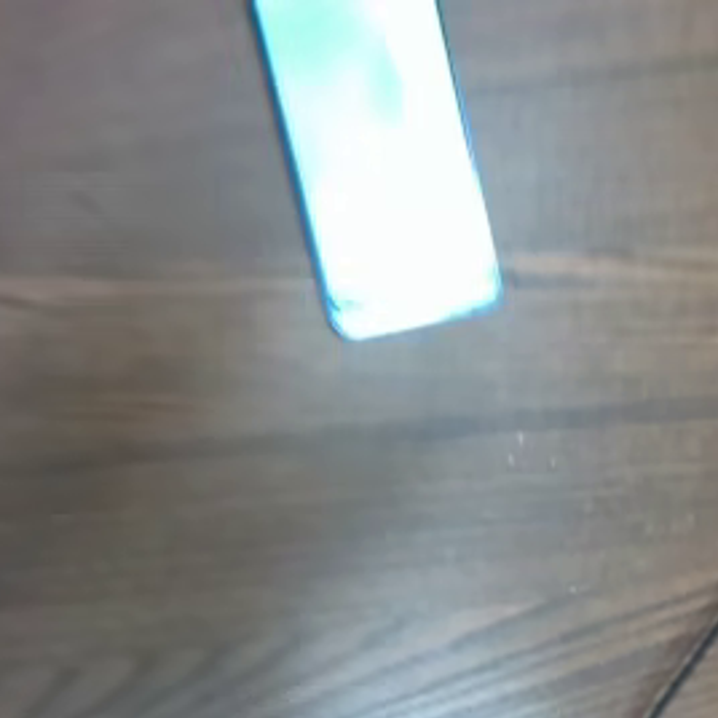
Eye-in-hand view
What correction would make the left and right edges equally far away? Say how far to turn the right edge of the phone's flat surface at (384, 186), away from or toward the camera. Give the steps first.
Normal (right, down, forward): [0.07, 0.06, -1.00]
Result: Turn it 6 degrees toward the camera.

